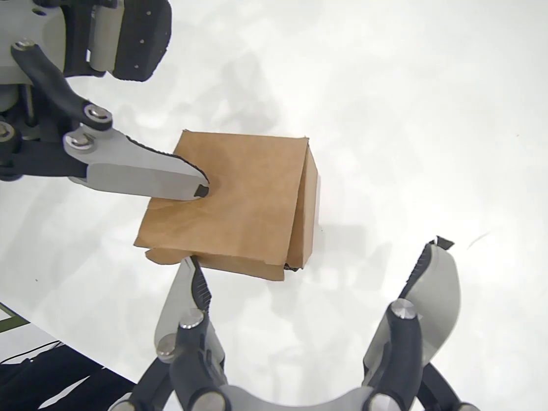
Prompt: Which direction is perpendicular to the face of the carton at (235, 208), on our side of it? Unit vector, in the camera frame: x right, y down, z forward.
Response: [-0.17, -0.49, -0.86]

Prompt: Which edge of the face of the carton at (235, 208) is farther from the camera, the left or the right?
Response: The left edge.

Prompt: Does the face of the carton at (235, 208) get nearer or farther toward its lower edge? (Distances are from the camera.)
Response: Nearer.

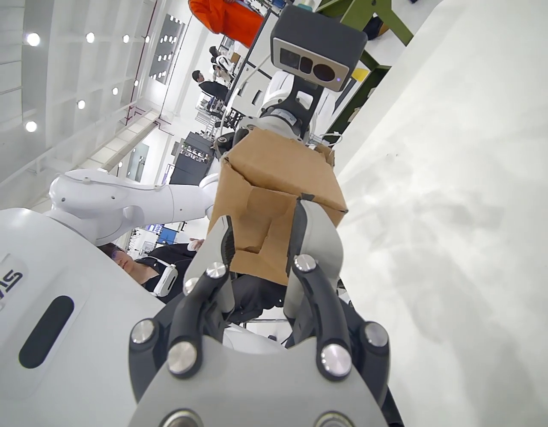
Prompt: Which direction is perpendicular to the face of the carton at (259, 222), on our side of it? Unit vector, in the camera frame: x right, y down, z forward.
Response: [-0.02, 0.46, -0.89]

